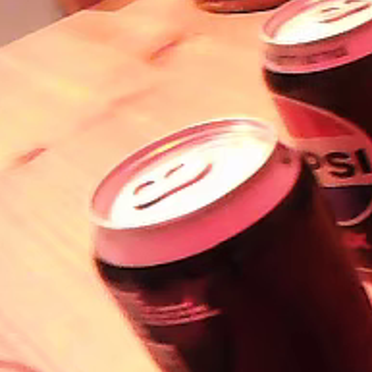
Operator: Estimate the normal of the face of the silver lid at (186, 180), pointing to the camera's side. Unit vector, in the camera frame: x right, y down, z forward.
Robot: x=-0.40, y=-0.80, z=-0.44
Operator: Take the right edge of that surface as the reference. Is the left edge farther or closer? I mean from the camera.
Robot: Farther.
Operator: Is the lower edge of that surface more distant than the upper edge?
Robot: Nope.
